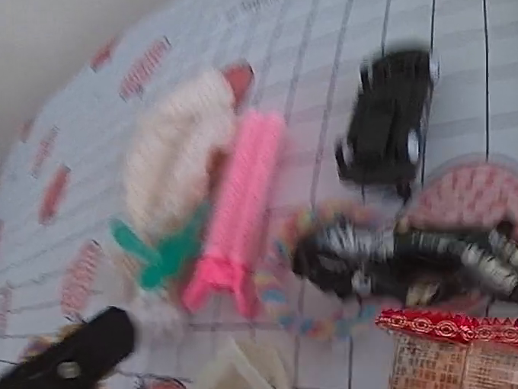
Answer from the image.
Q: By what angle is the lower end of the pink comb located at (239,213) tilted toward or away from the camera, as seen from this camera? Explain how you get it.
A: Ends: lower (216,316); upper (269,111)
Axis, upper to lower (right, down, forward): [-0.22, 0.90, -0.38]
Result: 21° toward the camera
